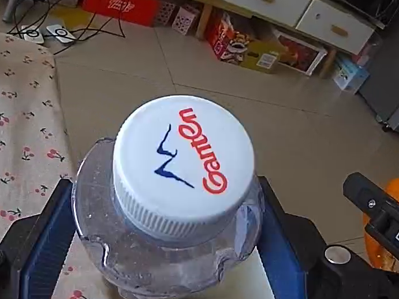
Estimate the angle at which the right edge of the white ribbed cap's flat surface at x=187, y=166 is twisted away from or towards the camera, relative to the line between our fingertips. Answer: 6 degrees away
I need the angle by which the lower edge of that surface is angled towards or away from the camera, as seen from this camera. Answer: 28 degrees towards
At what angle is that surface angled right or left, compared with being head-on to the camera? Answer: 11 degrees right
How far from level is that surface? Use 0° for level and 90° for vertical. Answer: 22 degrees
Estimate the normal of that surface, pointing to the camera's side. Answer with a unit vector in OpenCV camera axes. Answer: [0.20, -0.50, -0.84]
